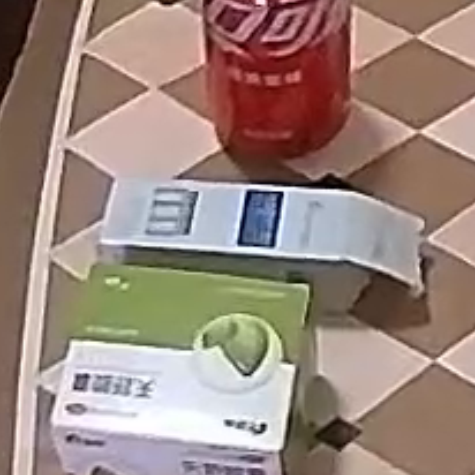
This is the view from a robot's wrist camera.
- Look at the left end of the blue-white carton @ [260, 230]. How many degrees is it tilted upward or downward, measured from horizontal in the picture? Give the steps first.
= Ends: left [95, 214]; right [427, 246]
Result: 6 degrees upward
